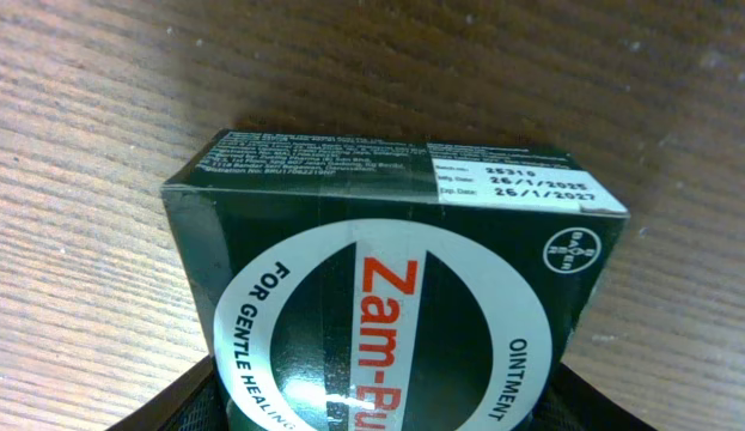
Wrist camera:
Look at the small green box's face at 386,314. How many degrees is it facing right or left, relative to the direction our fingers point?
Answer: 2° left
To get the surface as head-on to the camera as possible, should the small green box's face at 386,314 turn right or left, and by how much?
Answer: 0°
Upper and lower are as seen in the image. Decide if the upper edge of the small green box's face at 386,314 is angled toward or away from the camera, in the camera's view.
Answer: Toward
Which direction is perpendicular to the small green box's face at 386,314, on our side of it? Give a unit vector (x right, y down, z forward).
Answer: (-0.02, 0.44, -0.90)
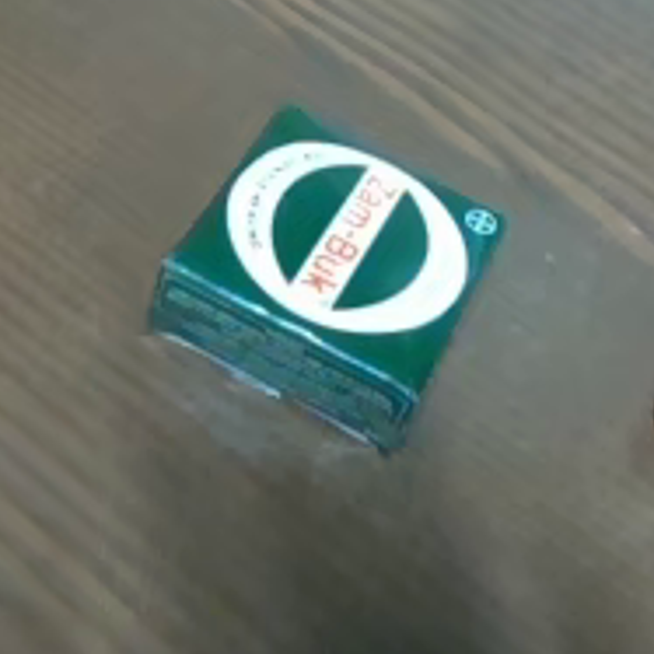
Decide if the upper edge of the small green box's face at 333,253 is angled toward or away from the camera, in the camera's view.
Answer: Away
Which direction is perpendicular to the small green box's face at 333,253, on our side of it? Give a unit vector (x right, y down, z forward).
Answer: (0.25, -0.58, -0.77)
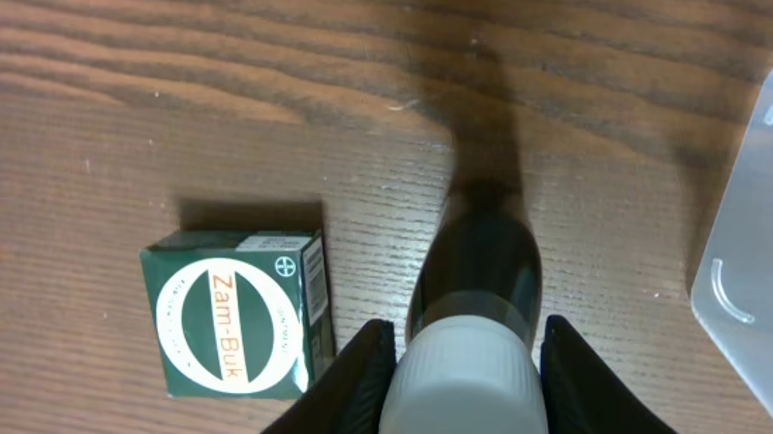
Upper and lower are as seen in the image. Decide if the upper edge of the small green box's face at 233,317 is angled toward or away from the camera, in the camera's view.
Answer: Toward
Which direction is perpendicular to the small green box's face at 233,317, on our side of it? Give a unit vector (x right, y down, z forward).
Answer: (-0.19, 0.28, -0.94)
